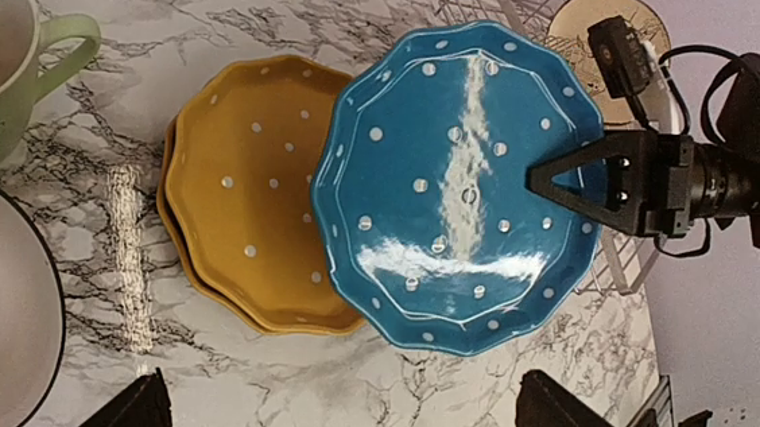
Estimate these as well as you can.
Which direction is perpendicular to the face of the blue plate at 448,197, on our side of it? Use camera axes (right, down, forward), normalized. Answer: x=0.28, y=0.17, z=-0.94
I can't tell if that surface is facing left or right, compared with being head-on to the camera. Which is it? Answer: Right.
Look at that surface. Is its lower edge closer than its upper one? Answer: No.
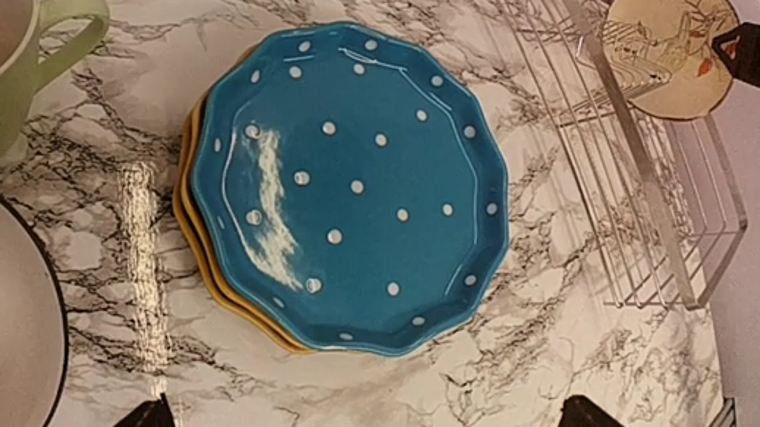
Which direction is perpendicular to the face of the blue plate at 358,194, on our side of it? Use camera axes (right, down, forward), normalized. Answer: x=0.45, y=-0.21, z=-0.87
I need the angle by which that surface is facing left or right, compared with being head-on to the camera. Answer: 25 deg right.
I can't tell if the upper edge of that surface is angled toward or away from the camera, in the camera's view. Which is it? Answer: Away.
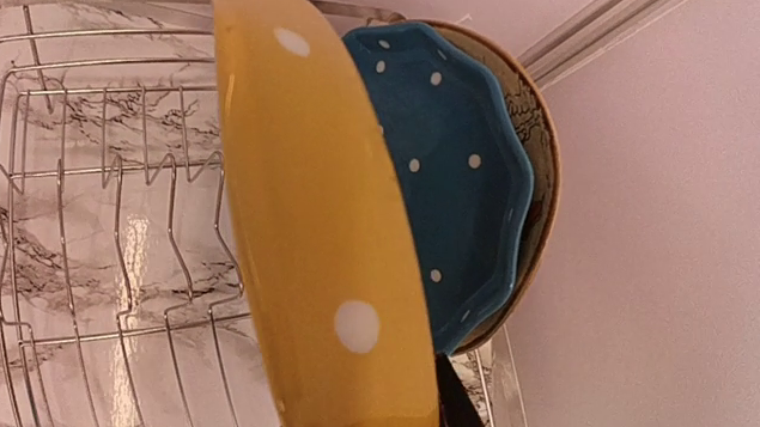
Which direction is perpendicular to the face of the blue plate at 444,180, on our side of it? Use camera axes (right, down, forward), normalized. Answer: x=-0.69, y=0.07, z=-0.72
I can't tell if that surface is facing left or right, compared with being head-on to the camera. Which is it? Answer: Left.
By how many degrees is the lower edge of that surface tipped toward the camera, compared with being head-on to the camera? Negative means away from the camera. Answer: -1
